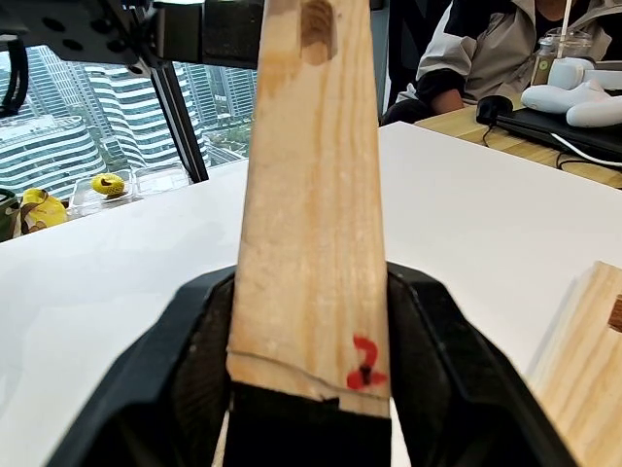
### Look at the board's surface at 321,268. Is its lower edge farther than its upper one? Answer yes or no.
no

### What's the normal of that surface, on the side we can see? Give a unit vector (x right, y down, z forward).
x=-0.01, y=-0.39, z=-0.92

